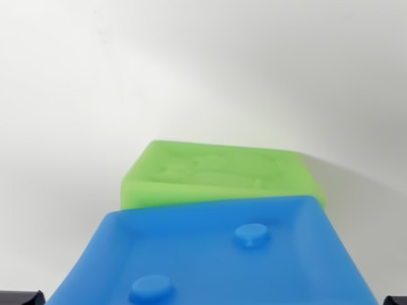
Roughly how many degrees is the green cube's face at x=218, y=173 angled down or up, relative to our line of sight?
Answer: 73° up
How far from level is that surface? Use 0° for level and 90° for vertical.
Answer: 87°
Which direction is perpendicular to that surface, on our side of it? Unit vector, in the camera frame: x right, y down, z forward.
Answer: x=0.07, y=-0.97, z=-0.24
